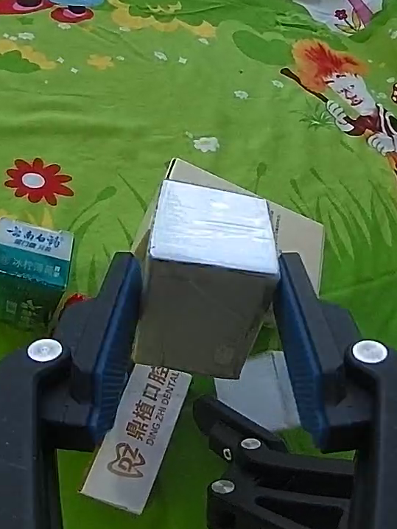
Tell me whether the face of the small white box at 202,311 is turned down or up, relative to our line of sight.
Down
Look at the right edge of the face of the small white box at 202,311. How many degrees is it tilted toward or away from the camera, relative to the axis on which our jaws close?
Toward the camera by 2 deg
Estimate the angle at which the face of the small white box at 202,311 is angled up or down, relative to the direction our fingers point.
Down by 8 deg
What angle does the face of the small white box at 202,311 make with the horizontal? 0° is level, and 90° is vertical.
66 deg
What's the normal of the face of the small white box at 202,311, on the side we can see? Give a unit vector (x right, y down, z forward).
[-0.03, 0.61, -0.79]
